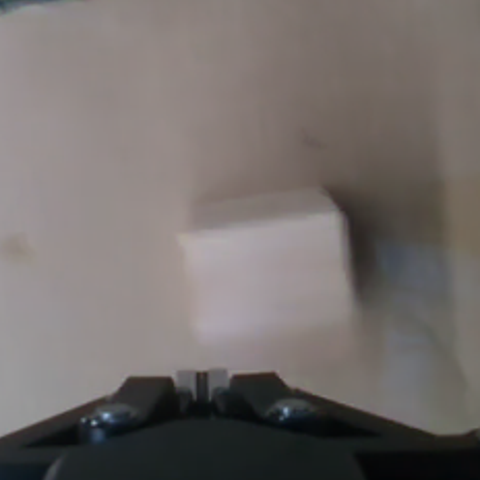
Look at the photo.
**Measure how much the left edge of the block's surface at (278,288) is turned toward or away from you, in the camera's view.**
toward by 4°

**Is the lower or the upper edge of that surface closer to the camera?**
upper

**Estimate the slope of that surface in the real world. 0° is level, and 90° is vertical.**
4°

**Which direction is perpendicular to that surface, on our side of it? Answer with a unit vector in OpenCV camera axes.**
[0.03, 0.25, -0.97]

